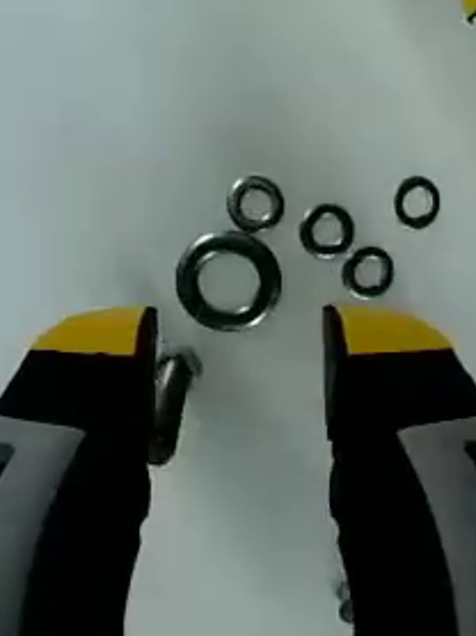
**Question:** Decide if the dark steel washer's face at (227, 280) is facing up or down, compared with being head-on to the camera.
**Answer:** down

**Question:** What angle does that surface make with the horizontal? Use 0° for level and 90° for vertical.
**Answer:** 1°

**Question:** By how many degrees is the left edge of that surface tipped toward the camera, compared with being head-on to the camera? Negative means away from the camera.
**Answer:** 0

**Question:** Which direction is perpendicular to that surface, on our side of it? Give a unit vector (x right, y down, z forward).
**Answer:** x=0.02, y=0.28, z=-0.96

